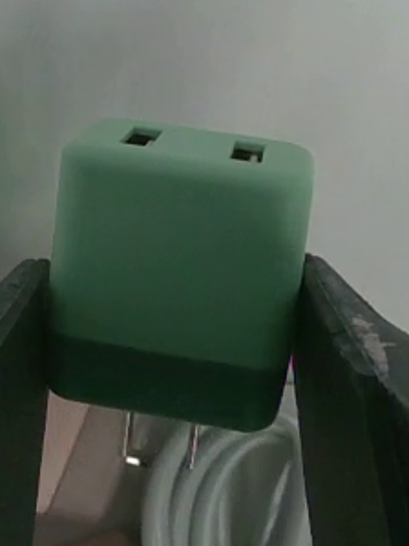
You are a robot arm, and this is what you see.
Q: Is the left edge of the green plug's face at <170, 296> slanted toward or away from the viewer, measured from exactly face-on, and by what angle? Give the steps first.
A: Normal (right, down, forward): x=-0.06, y=0.34, z=-0.94
Result: Away by 6 deg.
